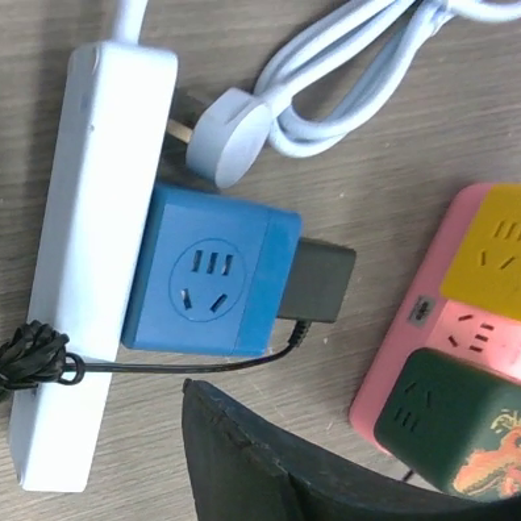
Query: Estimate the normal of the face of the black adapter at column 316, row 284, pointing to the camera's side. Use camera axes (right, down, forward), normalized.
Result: (0.67, 0.20, -0.72)
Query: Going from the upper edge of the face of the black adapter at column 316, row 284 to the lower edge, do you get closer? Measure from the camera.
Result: nope
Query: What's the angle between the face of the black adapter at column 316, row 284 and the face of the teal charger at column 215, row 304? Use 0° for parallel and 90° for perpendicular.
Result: 9°
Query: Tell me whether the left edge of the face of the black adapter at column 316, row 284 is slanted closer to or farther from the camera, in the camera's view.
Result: closer to the camera
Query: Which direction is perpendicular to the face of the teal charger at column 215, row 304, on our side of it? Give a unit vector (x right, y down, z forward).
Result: (0.54, 0.21, -0.81)
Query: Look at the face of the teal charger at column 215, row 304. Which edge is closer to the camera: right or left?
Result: the left edge
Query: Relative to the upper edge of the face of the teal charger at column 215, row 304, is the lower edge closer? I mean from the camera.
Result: nope
